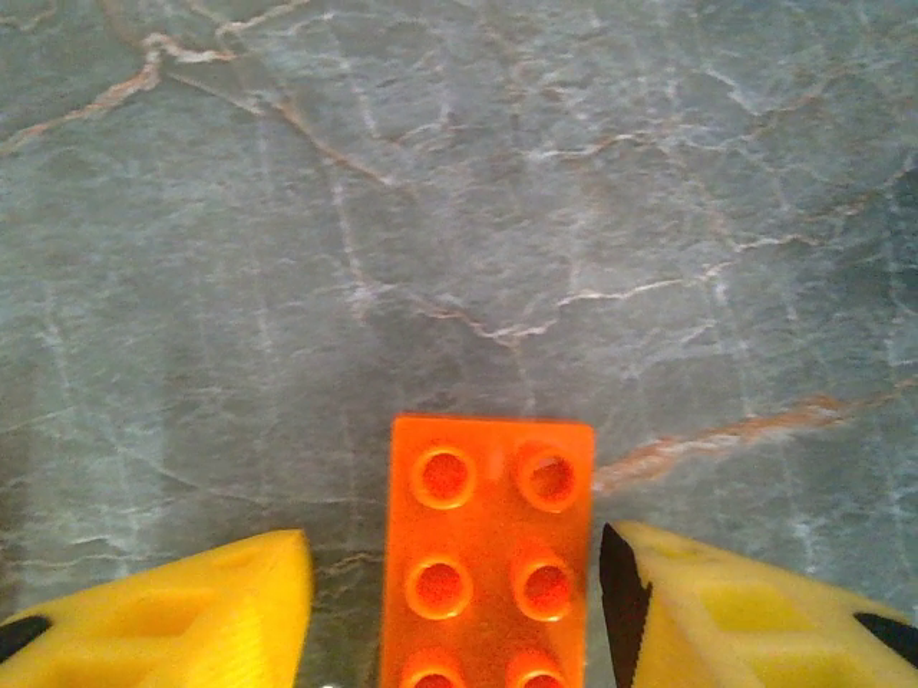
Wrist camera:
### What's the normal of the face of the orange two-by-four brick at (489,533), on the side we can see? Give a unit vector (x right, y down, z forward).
x=0.04, y=-0.01, z=-1.00

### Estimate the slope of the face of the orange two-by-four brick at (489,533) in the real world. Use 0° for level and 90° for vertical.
3°

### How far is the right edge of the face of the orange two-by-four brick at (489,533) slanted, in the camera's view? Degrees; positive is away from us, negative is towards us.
6

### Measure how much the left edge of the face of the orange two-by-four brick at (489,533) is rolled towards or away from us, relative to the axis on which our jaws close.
Towards us by 3°

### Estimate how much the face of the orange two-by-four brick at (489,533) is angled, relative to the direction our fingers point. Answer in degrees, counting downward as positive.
-26

